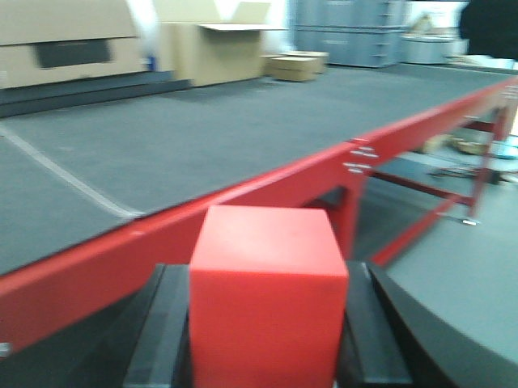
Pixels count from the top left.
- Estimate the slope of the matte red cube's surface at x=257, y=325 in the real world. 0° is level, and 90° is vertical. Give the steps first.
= Normal (right, down, forward): [0.07, 0.36, -0.93]
Up: [-0.01, -0.90, -0.43]
Result: 86 degrees
